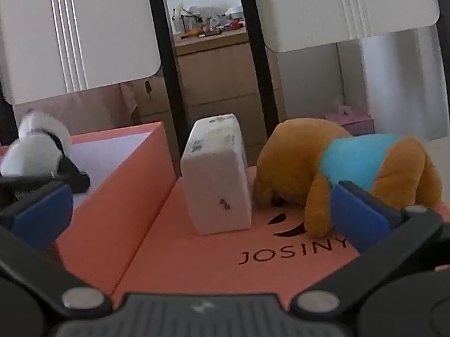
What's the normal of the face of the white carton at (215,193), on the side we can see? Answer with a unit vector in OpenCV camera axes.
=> (0.00, 0.36, -0.93)
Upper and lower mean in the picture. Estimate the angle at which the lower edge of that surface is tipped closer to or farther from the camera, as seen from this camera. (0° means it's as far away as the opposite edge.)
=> Farther by 25°.
